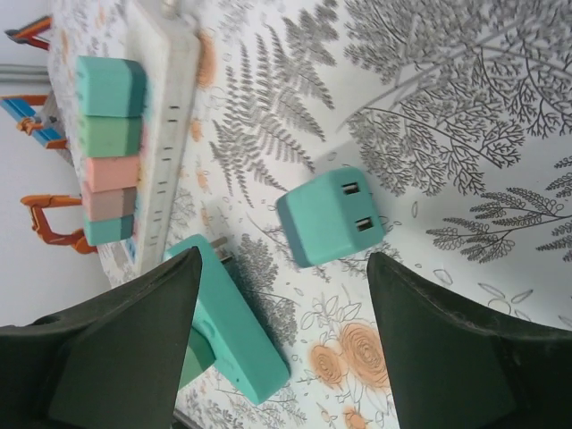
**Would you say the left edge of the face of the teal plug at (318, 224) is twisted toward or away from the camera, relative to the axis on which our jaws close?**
Away from the camera

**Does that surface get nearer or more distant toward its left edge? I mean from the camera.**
More distant

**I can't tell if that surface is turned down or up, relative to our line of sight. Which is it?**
Down

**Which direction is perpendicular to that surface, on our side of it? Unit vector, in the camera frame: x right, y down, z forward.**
x=-0.73, y=0.19, z=-0.66

